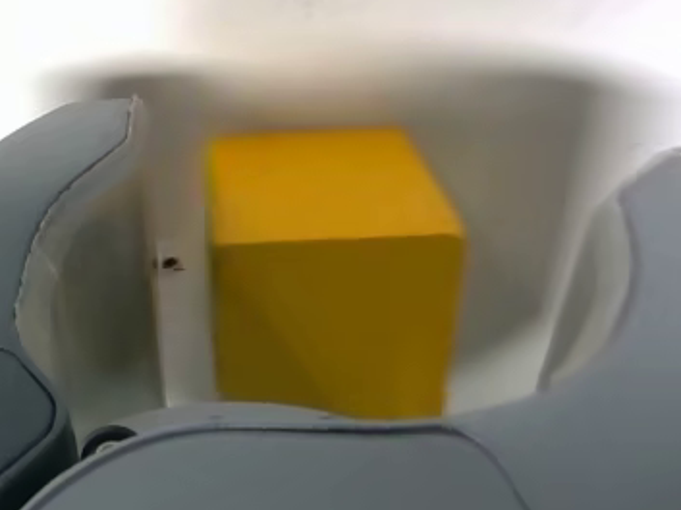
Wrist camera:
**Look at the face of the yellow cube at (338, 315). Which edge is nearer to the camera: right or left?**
left

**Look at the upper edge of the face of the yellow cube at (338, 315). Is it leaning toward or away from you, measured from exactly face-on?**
toward

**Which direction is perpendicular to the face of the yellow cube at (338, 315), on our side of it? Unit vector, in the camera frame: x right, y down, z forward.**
x=0.15, y=0.49, z=-0.86

